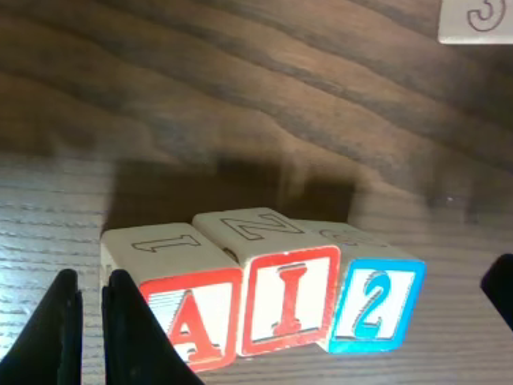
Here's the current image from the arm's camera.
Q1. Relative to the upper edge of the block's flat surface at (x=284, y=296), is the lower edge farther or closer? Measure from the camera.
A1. Farther.

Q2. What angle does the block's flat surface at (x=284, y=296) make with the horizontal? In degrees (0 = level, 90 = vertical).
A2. 2 degrees.

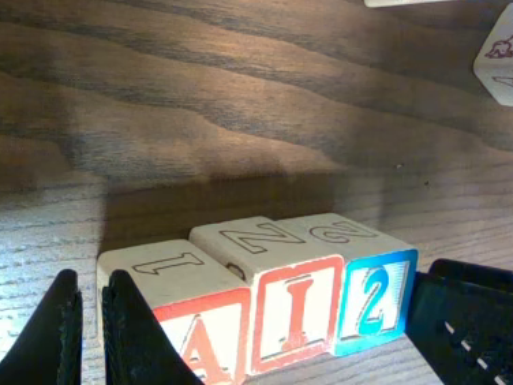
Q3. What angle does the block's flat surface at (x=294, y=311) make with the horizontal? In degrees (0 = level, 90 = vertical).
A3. 1 degree.

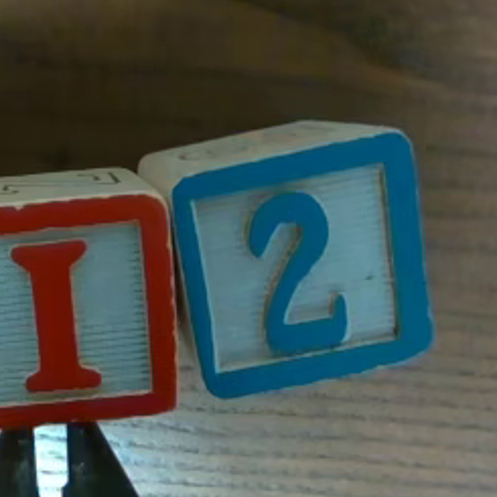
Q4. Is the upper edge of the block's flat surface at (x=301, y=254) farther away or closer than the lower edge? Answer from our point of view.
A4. Closer.

